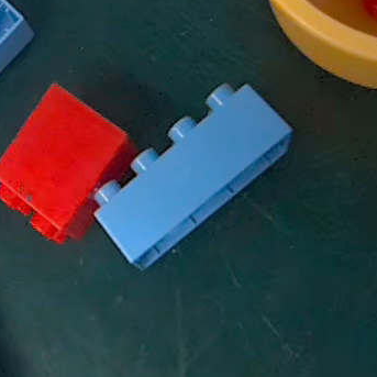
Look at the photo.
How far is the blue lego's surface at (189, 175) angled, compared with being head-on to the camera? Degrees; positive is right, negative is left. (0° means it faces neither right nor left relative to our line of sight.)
-3
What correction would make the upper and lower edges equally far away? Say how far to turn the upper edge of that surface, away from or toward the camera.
Turn it toward the camera by 14 deg
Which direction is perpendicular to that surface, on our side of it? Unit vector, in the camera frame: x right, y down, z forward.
x=-0.05, y=-0.23, z=-0.97
